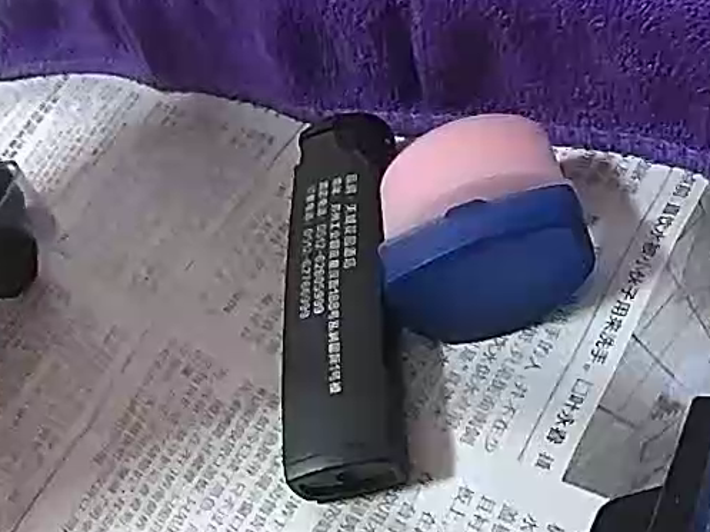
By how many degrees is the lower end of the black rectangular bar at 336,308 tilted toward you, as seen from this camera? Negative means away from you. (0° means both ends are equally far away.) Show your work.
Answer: Ends: lower 350,502; upper 339,113
Axis, upper to lower (right, down, forward): (0.02, 0.76, -0.65)
Result: 40
